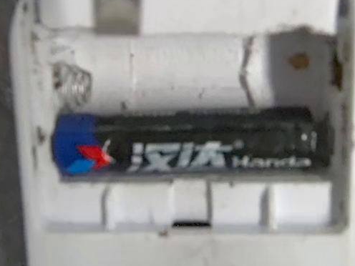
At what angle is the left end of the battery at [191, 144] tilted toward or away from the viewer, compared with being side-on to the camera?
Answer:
away by 2°
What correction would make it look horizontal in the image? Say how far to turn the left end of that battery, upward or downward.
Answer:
turn it up by 1°
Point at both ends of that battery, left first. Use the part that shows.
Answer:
[51, 146] and [330, 141]
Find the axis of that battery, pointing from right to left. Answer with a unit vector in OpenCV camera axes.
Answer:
(-1.00, 0.02, 0.06)
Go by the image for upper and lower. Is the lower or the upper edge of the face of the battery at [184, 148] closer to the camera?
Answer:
upper
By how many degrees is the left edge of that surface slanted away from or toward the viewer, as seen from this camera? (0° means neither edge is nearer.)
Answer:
away by 2°
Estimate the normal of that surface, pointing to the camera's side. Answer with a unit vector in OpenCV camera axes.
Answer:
(-0.05, 0.28, -0.96)
